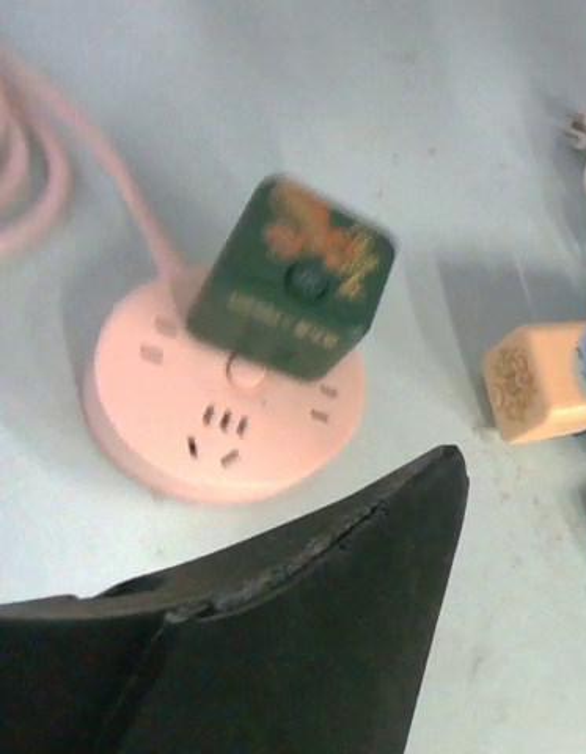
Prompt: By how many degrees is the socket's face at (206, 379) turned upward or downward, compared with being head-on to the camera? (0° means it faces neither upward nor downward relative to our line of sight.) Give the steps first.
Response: Normal (right, down, forward): x=0.31, y=-0.30, z=-0.90
Result: Upward by 18 degrees.

